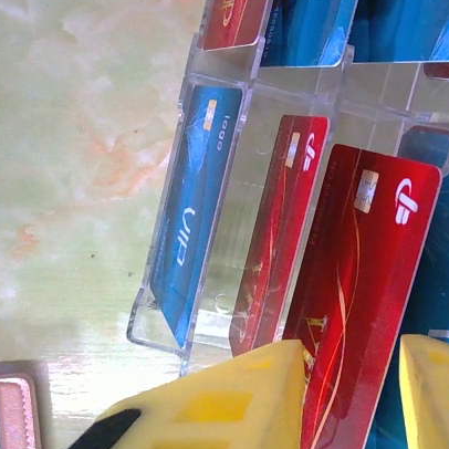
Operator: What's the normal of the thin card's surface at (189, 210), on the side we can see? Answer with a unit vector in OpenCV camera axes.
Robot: x=-0.91, y=-0.11, z=-0.39
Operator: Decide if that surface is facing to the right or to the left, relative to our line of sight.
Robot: To the left
